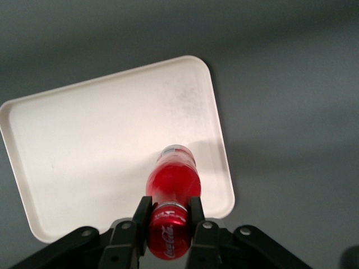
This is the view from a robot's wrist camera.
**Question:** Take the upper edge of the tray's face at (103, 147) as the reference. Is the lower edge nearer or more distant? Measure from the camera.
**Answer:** more distant

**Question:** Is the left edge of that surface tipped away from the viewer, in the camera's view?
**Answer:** yes

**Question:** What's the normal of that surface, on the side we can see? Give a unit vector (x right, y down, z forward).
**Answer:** x=-0.11, y=0.12, z=-0.99

